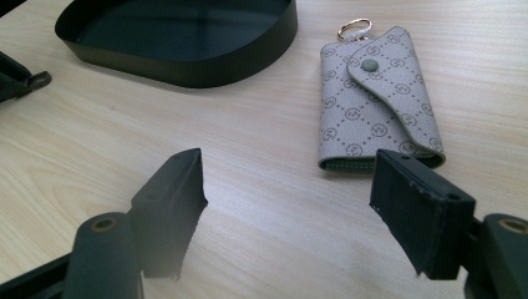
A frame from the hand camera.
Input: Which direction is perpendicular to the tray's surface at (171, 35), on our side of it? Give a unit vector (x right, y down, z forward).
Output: (-0.22, -0.53, -0.82)
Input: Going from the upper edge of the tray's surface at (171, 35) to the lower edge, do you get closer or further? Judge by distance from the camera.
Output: closer
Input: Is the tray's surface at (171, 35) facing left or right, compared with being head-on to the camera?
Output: left
